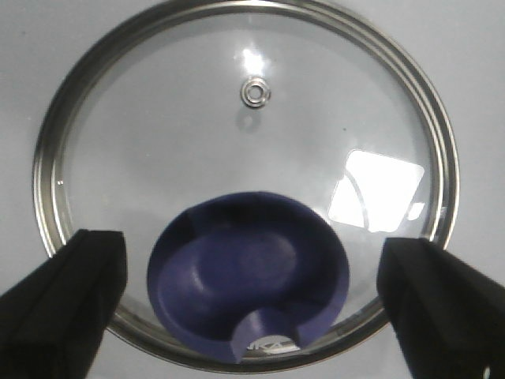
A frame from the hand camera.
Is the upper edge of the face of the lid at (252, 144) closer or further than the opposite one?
Closer.

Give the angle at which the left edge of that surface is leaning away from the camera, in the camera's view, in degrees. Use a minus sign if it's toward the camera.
-1

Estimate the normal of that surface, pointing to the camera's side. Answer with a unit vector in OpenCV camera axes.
(0.02, 0.37, -0.93)

